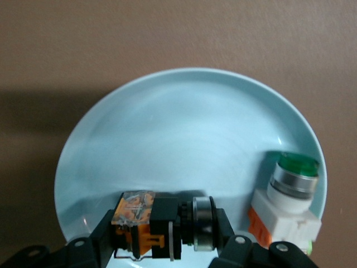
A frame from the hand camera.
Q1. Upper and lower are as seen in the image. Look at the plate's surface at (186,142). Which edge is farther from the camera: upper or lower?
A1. The lower edge.

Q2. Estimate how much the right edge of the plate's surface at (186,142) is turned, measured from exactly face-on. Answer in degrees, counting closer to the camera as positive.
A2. -4

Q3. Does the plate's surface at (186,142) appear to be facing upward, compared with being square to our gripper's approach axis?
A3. No.

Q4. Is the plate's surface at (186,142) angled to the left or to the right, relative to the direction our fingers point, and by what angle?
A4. To the right by 2°.

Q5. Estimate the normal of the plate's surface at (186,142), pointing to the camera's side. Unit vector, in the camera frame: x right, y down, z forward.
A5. x=0.02, y=0.30, z=-0.95

